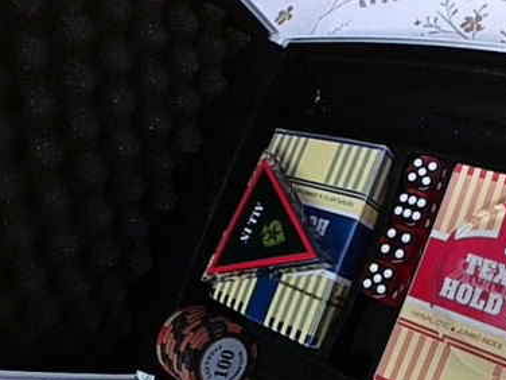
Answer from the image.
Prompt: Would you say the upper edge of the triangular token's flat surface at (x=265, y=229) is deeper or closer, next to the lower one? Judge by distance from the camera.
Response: Deeper.

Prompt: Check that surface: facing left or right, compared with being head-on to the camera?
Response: Left.

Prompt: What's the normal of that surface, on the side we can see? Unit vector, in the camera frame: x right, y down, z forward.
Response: [-0.62, -0.37, -0.69]

